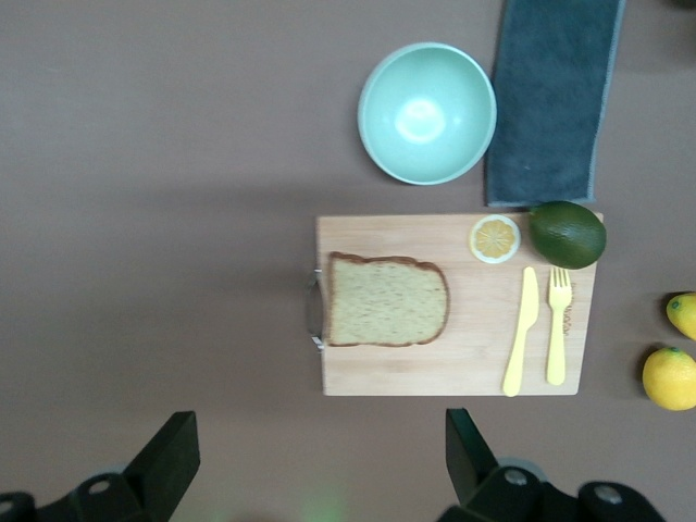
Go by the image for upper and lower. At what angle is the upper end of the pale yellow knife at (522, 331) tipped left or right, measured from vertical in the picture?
12° right

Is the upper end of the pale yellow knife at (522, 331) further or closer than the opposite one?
Closer

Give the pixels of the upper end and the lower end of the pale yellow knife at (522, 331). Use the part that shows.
(535, 267) and (509, 396)

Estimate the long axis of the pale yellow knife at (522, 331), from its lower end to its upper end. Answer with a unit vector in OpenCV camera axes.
(0.08, -0.97, -0.25)

